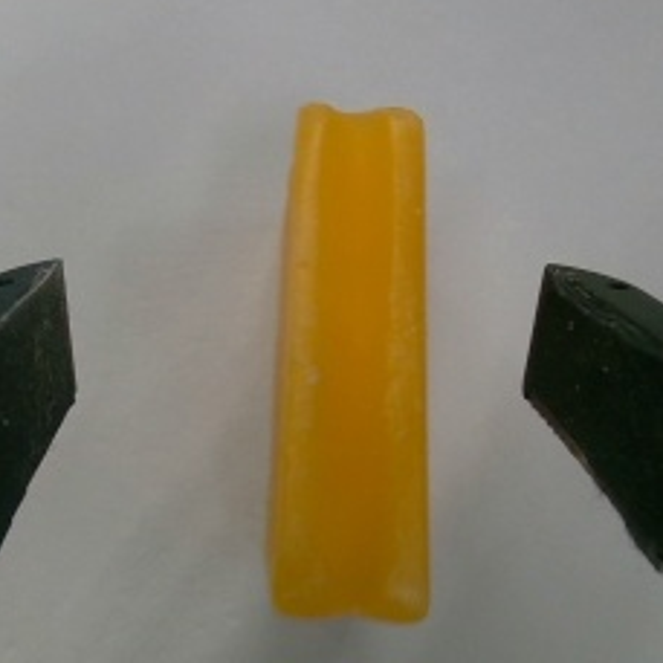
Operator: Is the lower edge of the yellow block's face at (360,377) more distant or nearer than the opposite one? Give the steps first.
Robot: Normal (right, down, forward): (0.07, -0.22, -0.97)
Result: Nearer
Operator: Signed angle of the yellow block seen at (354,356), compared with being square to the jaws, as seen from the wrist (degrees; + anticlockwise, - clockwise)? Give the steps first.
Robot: Ends: upper (357,104); lower (349,619)
Axis, lower to upper (right, down, forward): (0.03, -0.97, 0.23)
Fingers: (-0.11, -0.32, 0.94)
Result: -4
